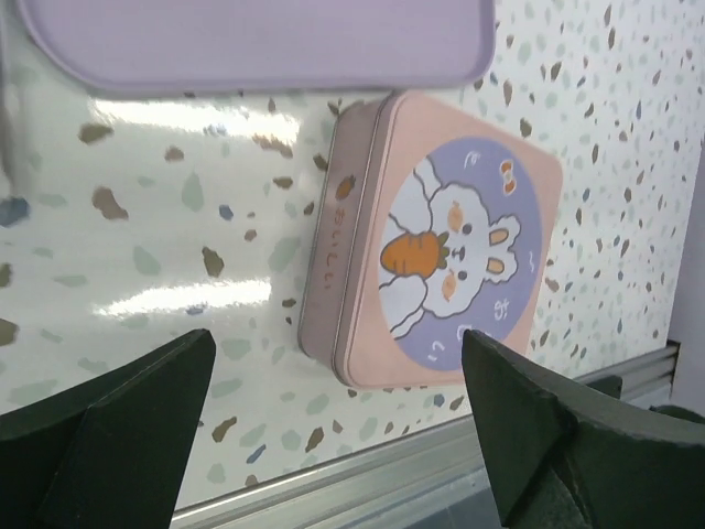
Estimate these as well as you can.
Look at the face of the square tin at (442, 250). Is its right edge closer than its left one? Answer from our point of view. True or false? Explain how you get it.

Normal (right, down, forward): (0.54, 0.16, -0.83)
Result: False

